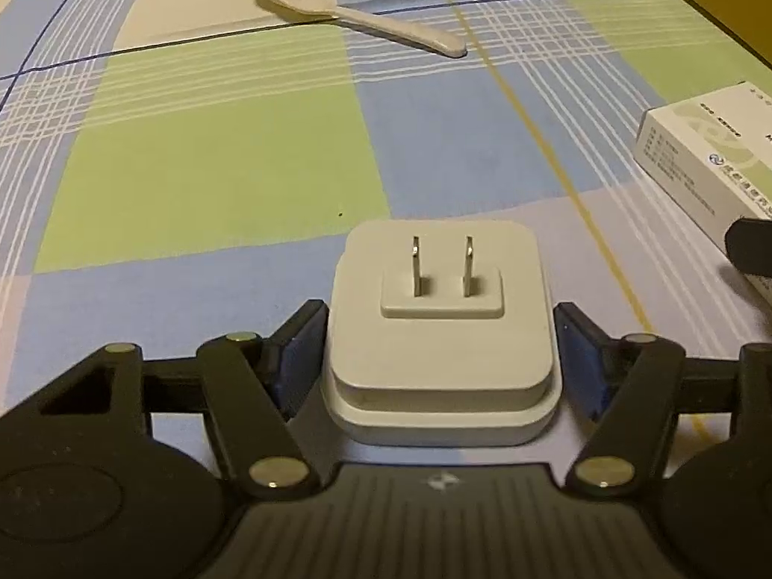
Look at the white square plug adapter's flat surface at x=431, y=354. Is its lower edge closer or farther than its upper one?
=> closer
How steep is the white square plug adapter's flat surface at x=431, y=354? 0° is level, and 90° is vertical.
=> 1°
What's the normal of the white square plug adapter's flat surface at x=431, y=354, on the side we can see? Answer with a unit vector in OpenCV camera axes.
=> [-0.06, -0.56, -0.83]
